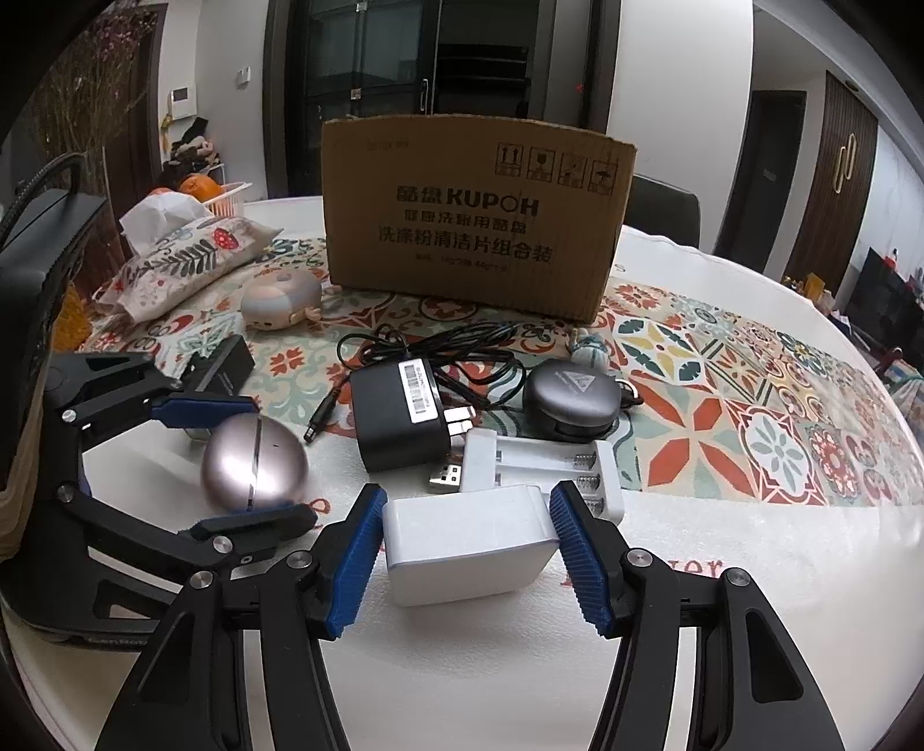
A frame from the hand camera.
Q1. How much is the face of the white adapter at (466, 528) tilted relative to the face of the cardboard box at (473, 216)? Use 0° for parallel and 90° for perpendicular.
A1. 87 degrees

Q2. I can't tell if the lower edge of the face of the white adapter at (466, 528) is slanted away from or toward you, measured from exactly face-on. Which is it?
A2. toward me

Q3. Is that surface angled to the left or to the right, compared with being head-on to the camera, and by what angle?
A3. 5 degrees to the right

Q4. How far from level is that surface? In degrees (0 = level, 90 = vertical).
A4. 1 degree

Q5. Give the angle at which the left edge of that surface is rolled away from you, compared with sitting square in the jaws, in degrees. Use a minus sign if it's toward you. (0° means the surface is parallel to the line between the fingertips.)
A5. -4

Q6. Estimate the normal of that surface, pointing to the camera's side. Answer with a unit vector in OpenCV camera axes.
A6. x=0.07, y=-0.77, z=-0.64

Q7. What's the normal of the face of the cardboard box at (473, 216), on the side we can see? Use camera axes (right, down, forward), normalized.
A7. x=-0.16, y=0.66, z=-0.73

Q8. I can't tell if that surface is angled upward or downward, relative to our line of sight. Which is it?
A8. downward

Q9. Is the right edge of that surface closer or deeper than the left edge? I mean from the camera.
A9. closer

